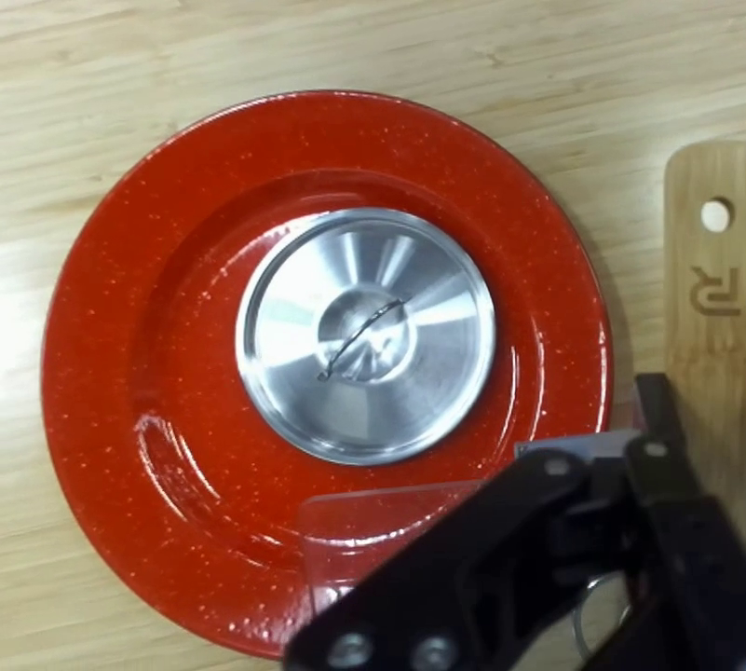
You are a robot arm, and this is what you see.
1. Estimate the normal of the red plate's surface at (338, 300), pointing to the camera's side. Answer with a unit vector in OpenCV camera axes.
x=-0.33, y=-0.03, z=-0.94
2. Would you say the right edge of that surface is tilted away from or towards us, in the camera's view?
Towards
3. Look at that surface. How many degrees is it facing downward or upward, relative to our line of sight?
Up by 5 degrees
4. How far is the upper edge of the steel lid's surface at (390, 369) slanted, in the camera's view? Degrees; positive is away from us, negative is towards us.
1
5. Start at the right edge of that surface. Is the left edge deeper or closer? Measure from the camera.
Deeper
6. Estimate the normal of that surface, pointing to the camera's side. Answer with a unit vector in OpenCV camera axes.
x=-0.30, y=-0.07, z=-0.95
